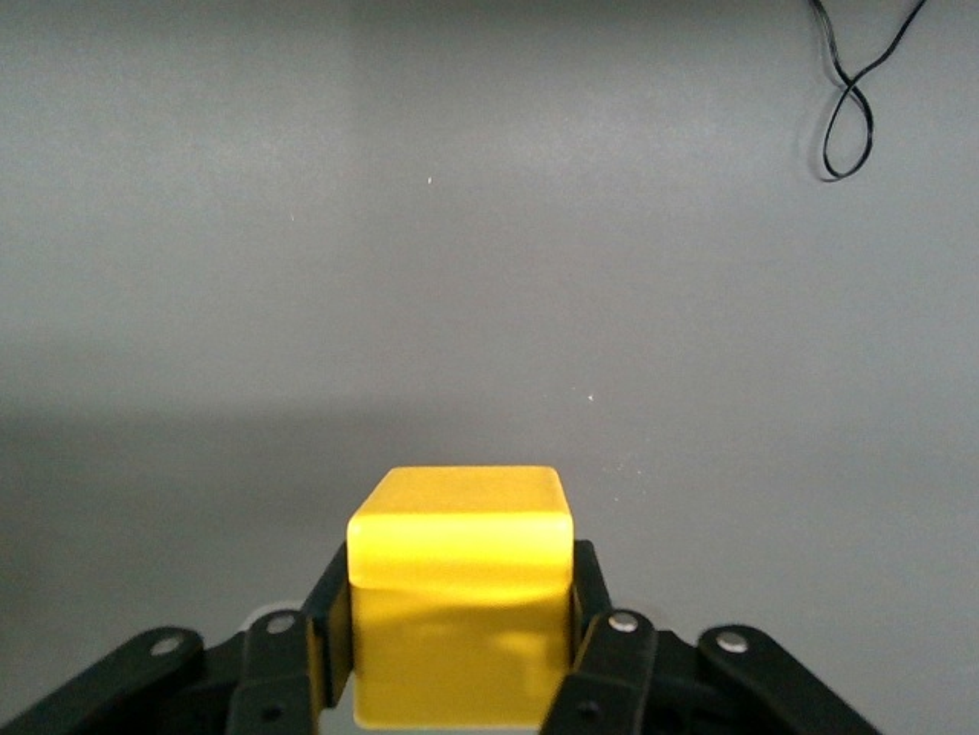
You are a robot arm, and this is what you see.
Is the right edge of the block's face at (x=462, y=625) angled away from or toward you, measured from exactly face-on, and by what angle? 5 deg toward.
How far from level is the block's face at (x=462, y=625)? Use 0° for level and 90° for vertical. 10 deg.
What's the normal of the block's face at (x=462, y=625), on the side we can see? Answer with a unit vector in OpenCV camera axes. (-0.04, 0.03, -1.00)
